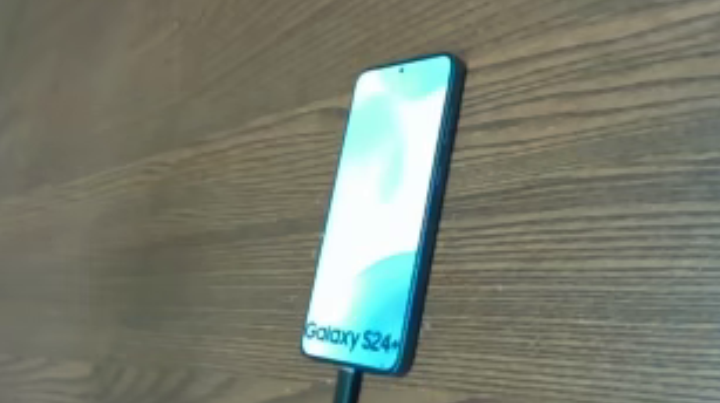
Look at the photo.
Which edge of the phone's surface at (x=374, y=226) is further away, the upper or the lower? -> the upper edge
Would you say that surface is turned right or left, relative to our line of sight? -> left
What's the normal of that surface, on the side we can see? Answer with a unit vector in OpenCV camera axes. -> x=-0.73, y=-0.27, z=-0.62
